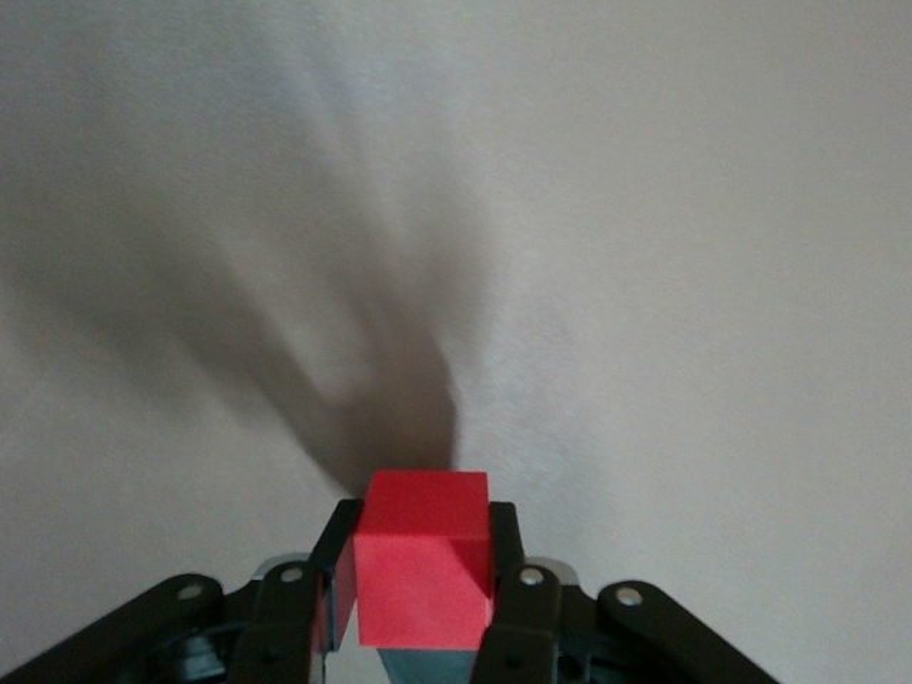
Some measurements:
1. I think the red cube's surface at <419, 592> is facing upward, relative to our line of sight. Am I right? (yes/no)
no
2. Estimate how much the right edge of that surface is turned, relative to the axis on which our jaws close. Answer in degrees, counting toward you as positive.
1
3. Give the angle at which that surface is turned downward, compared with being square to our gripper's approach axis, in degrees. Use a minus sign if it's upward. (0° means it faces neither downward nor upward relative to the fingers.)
5
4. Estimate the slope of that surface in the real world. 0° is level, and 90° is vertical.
14 degrees
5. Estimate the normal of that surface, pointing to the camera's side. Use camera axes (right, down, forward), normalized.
(-0.03, 0.16, -0.99)
